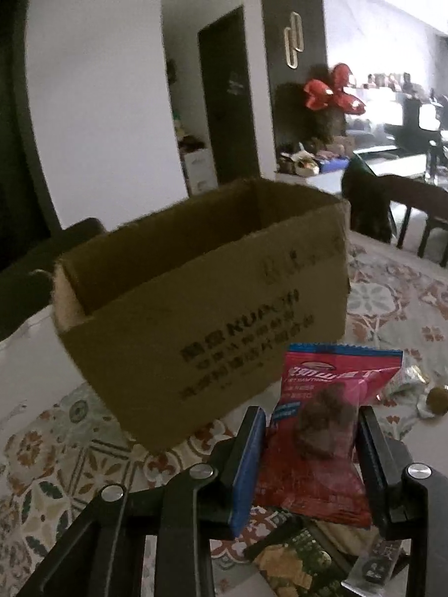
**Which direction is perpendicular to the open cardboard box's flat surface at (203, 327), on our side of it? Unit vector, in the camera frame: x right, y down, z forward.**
[0.46, 0.43, -0.78]

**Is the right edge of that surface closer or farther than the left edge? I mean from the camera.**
Farther.

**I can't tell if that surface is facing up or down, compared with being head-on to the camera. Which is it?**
Down.

